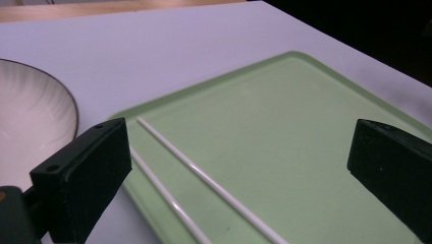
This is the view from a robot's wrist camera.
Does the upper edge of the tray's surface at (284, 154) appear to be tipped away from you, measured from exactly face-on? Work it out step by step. Normal (right, down, forward): x=0.24, y=-0.67, z=-0.71
Result: yes
